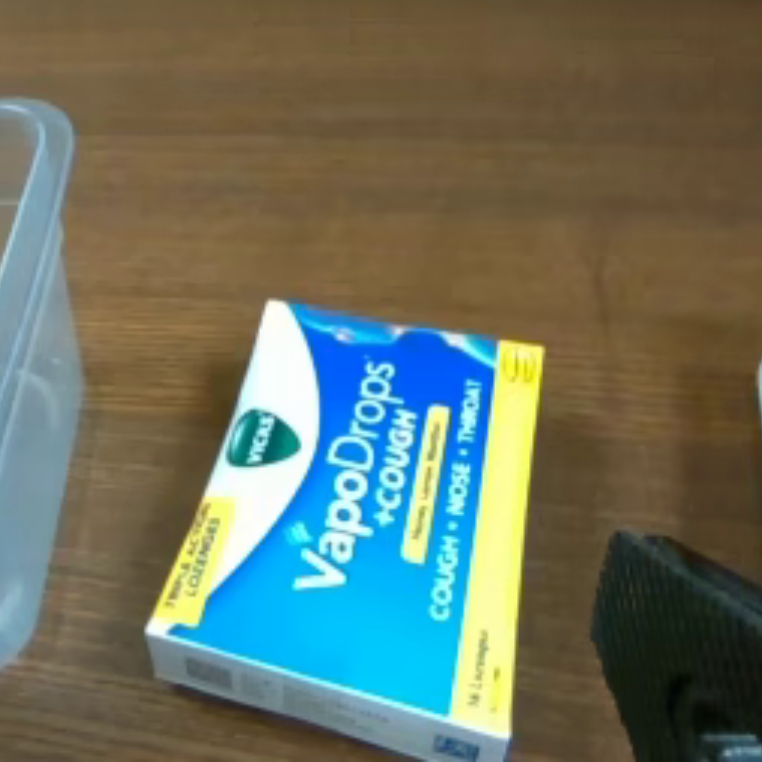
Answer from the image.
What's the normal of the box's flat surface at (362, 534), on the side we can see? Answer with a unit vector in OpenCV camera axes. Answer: (0.04, -0.65, -0.76)
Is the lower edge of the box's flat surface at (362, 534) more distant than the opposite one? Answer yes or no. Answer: No.
